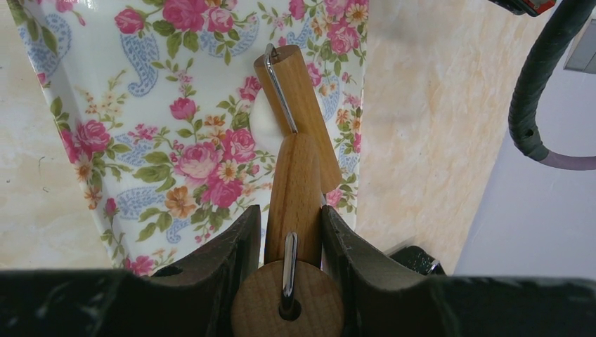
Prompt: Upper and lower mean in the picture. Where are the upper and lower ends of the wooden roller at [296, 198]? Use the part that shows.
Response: [298, 133] and [293, 266]

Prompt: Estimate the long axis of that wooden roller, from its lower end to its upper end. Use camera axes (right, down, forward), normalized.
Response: (0.02, -0.61, 0.79)

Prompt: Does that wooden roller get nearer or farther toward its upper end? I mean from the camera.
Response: farther

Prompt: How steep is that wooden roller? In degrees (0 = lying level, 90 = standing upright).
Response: 51°

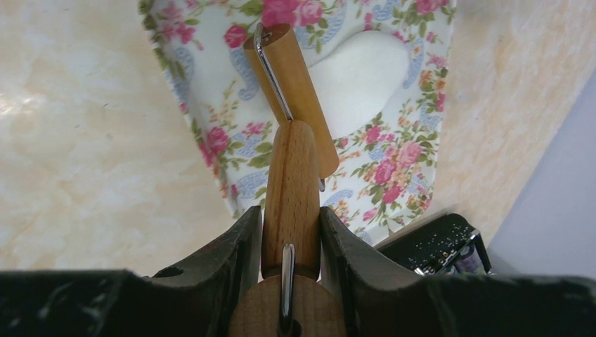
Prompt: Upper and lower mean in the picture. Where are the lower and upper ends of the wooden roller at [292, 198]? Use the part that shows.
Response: [294, 280] and [290, 121]

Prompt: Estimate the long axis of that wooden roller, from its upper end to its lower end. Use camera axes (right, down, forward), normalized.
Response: (0.03, 0.72, -0.70)

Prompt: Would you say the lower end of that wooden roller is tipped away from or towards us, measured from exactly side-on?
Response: towards

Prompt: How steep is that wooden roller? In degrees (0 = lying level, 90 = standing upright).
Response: 61°

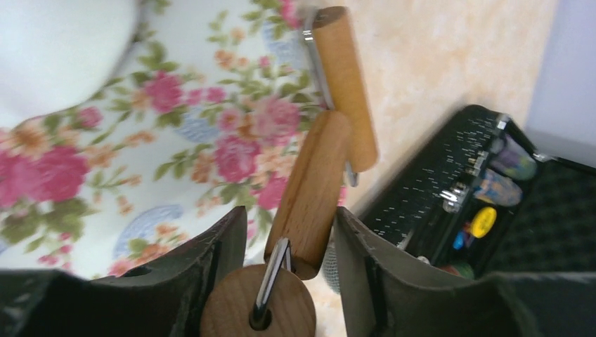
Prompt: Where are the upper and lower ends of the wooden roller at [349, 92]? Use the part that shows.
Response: [325, 8] and [371, 169]

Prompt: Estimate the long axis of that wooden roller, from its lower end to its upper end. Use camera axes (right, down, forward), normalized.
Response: (-0.35, -0.75, -0.56)

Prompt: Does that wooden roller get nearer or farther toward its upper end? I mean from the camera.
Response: nearer

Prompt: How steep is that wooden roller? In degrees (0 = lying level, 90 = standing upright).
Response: 5°

